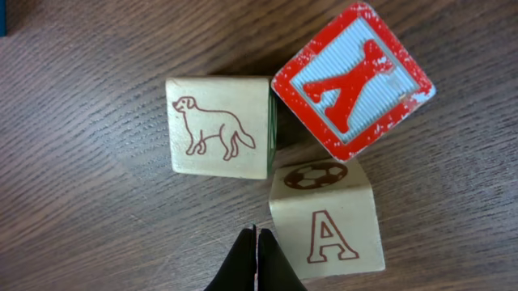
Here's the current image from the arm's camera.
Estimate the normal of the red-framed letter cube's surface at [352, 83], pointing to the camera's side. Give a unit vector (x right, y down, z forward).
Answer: [-0.16, 0.27, -0.95]
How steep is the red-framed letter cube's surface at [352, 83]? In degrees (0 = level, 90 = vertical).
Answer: 0°
